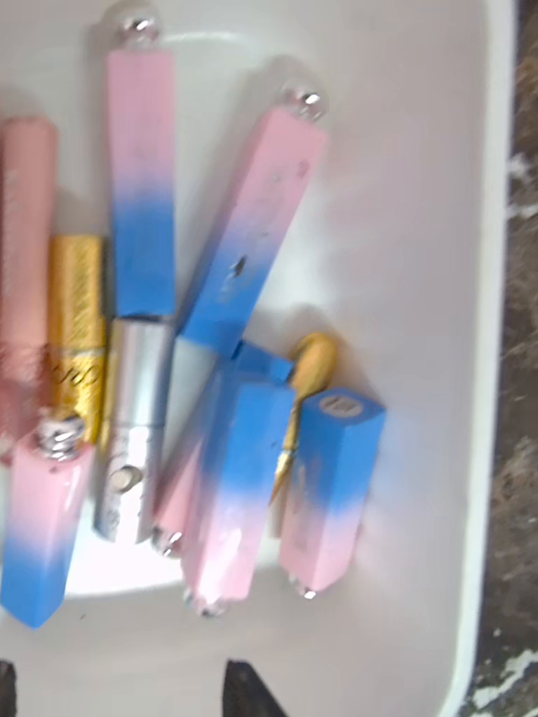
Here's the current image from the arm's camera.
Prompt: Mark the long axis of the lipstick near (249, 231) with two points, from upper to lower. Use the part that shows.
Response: (303, 87) and (205, 349)

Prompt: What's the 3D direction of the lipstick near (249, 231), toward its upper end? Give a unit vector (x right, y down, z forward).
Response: [0.37, -0.93, -0.01]

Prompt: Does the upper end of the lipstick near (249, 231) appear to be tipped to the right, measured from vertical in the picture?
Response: Yes.

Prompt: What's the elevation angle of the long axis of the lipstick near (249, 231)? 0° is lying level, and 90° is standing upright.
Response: 0 degrees.

